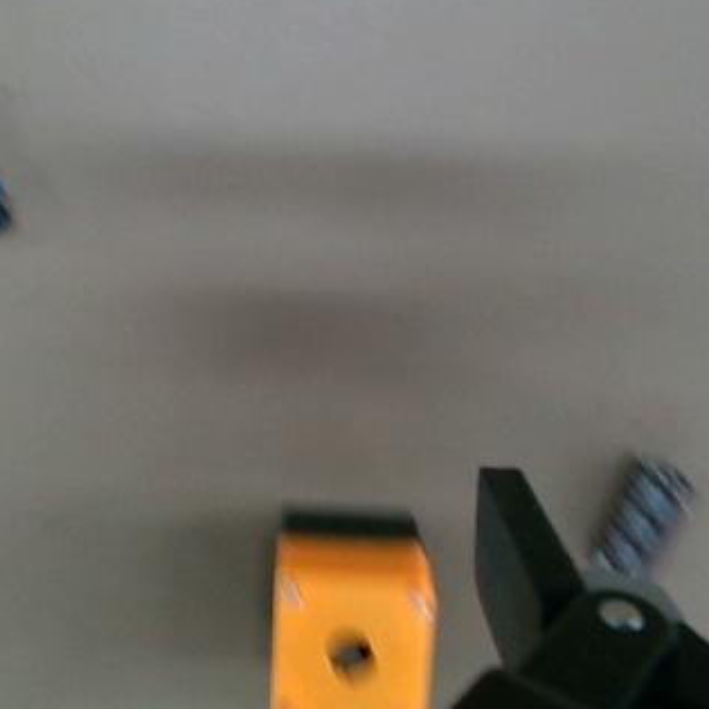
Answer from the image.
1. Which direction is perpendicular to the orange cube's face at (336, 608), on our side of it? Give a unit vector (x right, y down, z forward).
(0.04, 0.30, -0.95)
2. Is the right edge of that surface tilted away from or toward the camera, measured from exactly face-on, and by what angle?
1 degree away
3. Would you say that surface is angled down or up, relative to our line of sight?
down
